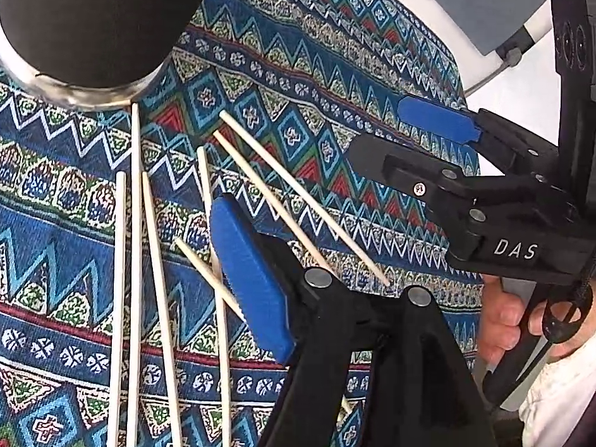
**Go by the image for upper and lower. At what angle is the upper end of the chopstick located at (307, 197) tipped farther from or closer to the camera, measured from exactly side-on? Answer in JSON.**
{"direction": "closer", "degrees": 26}

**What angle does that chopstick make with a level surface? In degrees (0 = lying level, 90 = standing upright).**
0 deg

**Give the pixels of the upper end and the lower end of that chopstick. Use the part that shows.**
(220, 112) and (388, 285)

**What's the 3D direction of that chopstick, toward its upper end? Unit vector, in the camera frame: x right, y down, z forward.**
[-0.65, -0.63, -0.43]

